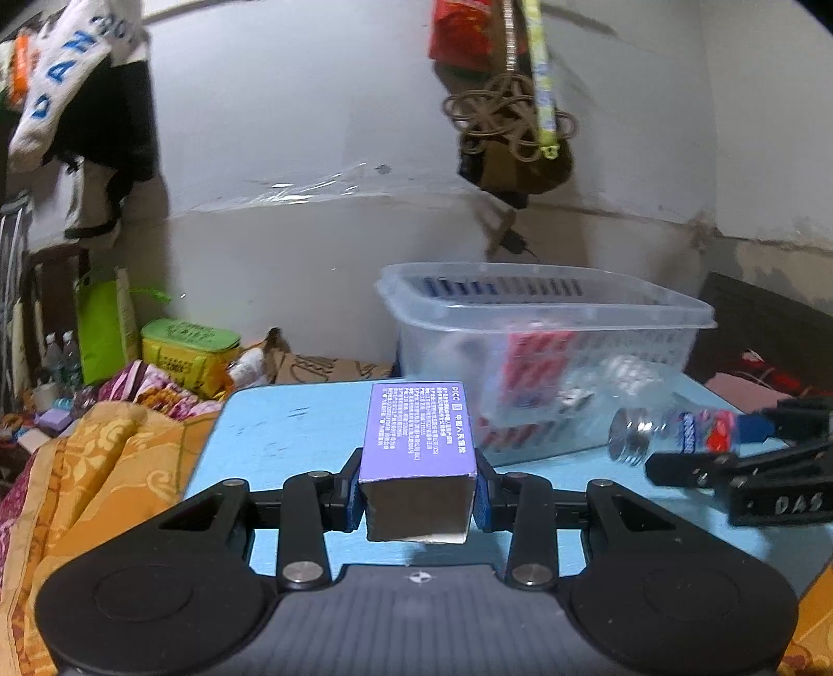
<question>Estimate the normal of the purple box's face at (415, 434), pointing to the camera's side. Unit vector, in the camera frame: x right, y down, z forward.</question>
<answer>[-0.01, -0.86, -0.51]</answer>
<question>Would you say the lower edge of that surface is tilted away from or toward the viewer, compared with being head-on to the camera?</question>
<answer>Toward the viewer.</answer>
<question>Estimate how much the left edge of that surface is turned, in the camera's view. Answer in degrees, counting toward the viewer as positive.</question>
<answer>-1</answer>
